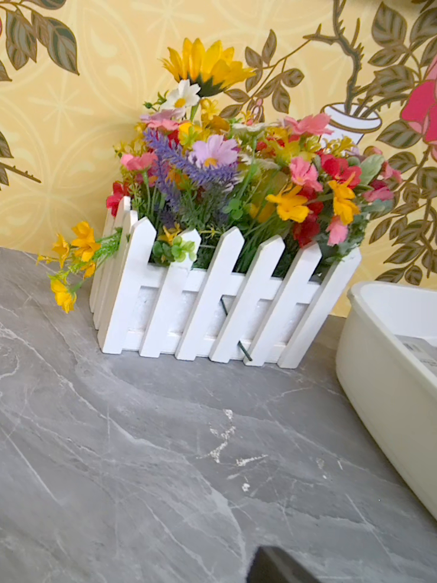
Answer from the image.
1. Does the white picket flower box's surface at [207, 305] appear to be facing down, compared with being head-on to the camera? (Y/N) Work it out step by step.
Normal (right, down, forward): [0.37, 0.54, -0.75]
Result: Y
